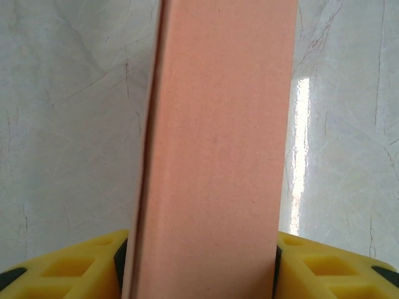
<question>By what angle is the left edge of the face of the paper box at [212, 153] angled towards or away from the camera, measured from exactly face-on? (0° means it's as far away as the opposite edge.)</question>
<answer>13 degrees towards</answer>
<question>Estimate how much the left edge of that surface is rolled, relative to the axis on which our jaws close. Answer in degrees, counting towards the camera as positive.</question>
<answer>9</answer>
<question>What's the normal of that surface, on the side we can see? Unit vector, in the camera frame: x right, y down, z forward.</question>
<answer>[0.17, -0.04, -0.98]</answer>
